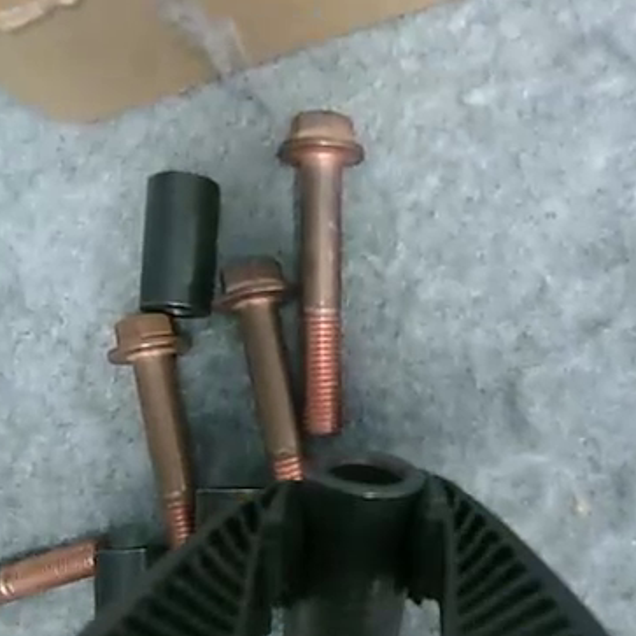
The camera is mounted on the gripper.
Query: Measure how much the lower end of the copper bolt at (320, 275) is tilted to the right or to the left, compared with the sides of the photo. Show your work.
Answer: Ends: lower (321, 433); upper (318, 110)
Result: 0°
